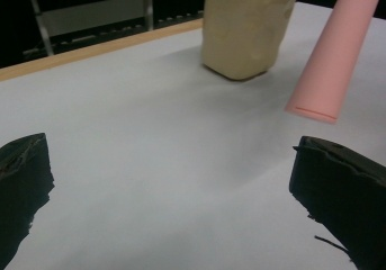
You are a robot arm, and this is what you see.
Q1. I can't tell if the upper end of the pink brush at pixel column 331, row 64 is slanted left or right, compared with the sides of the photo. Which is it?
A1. right

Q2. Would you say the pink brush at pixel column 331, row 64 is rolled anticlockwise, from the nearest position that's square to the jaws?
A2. no

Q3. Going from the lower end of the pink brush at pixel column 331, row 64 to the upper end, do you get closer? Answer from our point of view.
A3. no

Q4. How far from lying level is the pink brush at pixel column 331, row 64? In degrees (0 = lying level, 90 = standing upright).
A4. 33 degrees

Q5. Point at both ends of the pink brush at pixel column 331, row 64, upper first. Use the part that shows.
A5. column 358, row 0 and column 309, row 116

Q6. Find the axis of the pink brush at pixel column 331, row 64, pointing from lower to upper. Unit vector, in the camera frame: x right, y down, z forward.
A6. [0.42, -0.88, 0.22]

